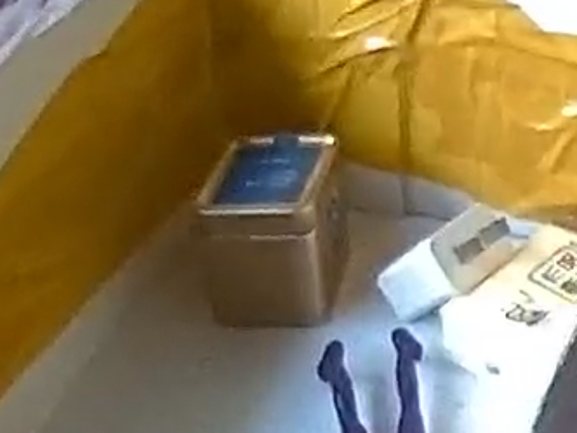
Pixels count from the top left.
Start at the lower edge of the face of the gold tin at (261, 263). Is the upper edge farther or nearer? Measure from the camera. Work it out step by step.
Normal (right, down, forward): [-0.26, 0.55, -0.80]
Result: Nearer
